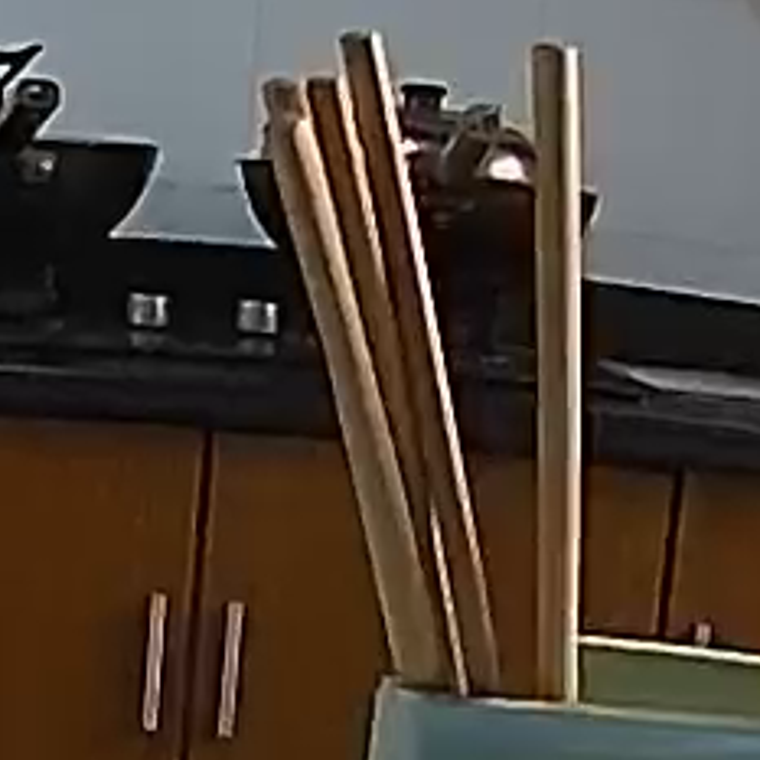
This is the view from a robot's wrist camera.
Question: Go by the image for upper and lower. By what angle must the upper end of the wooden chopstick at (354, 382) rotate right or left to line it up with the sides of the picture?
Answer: Turn it 14° right

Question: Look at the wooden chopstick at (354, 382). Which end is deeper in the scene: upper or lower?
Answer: Lower

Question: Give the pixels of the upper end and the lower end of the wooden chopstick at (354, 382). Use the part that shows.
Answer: (272, 78) and (429, 690)

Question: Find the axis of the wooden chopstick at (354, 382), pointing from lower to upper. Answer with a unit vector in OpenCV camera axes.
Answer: (-0.20, -0.86, -0.46)

